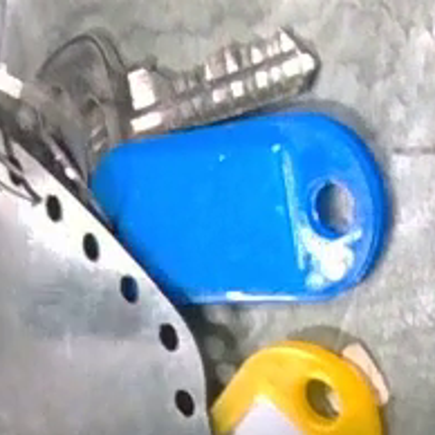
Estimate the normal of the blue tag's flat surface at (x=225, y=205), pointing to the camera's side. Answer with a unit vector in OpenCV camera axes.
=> x=-0.70, y=0.19, z=-0.69
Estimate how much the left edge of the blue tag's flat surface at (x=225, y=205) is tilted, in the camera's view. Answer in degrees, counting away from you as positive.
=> 45
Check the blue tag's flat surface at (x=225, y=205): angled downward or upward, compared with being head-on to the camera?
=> Down.
